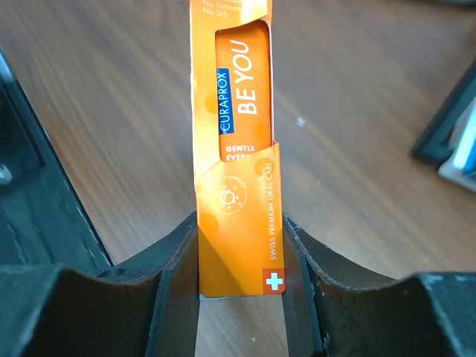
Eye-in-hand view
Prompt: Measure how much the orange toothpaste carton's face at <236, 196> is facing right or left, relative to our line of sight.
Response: 0 degrees.

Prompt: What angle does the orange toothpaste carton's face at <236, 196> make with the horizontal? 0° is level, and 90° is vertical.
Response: 13 degrees.

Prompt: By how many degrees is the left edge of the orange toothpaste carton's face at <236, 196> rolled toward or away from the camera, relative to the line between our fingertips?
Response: Toward by 2 degrees.

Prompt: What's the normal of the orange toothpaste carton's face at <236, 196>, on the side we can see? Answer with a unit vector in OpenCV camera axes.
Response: (0.01, -0.12, -0.99)

